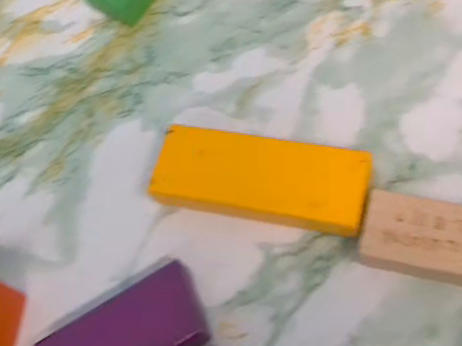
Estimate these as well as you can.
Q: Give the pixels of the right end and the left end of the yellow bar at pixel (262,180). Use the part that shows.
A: (369,198) and (154,162)
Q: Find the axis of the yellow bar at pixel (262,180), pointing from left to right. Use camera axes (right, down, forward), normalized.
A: (0.92, 0.15, -0.36)
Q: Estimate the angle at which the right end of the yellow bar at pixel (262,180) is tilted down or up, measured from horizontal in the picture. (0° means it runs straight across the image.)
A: Down by 9 degrees.
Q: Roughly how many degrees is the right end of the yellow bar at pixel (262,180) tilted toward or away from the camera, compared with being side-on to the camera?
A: Toward by 19 degrees.
